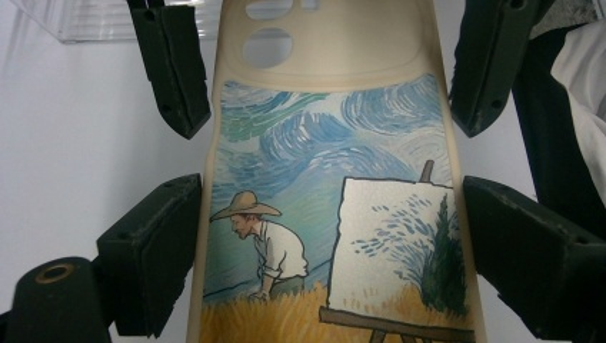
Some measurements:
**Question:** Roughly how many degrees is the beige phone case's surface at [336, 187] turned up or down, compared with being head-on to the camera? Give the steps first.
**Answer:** Normal (right, down, forward): [0.02, -0.32, -0.95]
Result: Up by 16 deg.

